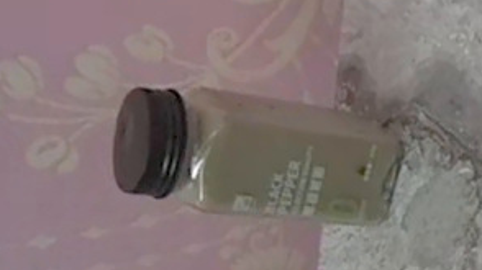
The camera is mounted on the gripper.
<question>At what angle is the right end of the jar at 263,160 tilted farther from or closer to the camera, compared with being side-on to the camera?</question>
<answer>21 degrees farther</answer>
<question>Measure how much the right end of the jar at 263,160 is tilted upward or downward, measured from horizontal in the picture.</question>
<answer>7 degrees down</answer>
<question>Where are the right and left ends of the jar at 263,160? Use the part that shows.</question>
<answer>397,178 and 114,140</answer>
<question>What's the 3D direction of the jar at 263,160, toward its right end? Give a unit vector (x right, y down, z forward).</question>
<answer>[0.93, 0.13, 0.34]</answer>
